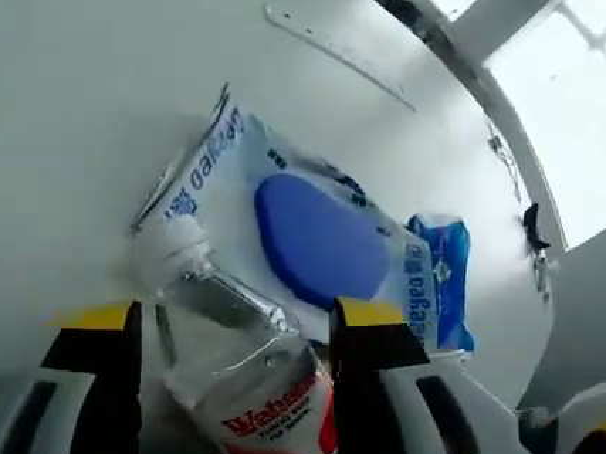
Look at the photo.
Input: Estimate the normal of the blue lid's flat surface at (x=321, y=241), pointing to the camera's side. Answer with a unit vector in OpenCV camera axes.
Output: (0.61, -0.36, -0.71)
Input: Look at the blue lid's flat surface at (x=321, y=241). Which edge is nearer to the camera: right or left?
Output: Left.
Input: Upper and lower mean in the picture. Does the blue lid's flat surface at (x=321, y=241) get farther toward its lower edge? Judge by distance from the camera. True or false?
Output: False.
